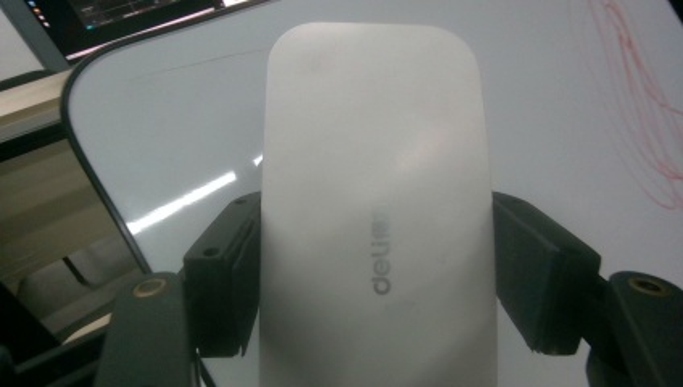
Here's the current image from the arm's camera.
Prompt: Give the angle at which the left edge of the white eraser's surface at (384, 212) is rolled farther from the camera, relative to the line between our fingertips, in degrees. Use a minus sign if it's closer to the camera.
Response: -2

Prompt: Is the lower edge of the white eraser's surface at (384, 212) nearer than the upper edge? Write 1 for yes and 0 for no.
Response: 1

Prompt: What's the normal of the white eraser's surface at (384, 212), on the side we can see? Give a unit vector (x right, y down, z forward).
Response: x=0.03, y=-0.22, z=-0.97

